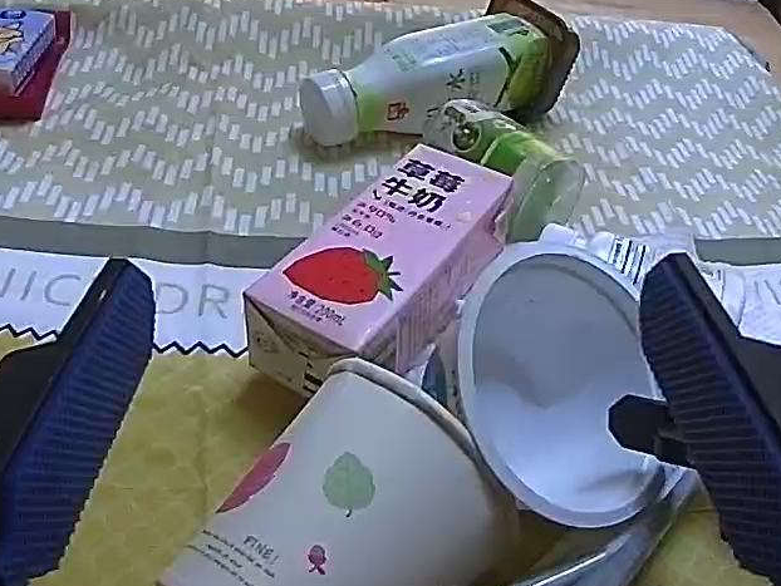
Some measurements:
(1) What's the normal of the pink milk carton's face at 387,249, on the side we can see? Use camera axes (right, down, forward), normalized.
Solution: (0.07, -0.72, -0.69)
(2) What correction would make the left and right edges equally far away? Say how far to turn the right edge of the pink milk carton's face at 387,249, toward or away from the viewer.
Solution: Turn it 6 degrees toward the viewer.
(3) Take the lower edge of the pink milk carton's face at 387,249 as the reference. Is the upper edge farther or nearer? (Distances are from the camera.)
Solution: Farther.
